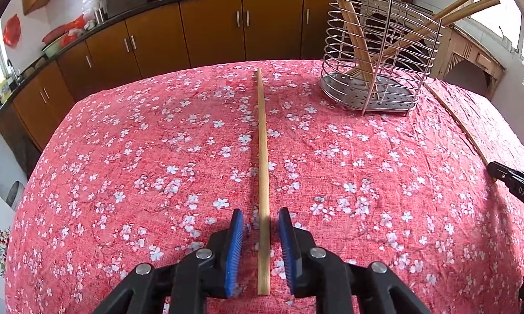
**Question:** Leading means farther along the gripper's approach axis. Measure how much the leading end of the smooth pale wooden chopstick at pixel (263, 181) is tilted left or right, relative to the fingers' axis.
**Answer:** 1° left

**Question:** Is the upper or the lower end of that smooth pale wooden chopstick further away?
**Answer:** The upper end

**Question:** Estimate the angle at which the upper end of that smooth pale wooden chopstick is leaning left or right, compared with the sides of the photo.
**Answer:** 1° left

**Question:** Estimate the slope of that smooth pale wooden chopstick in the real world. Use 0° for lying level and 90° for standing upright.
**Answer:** 0°

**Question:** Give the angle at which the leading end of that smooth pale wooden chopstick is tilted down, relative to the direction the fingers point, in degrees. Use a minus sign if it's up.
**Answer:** -36

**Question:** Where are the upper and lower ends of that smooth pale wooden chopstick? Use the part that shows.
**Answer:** (261, 68) and (266, 294)

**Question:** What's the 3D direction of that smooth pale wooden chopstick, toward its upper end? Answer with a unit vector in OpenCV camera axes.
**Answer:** [-0.01, -0.75, 0.66]

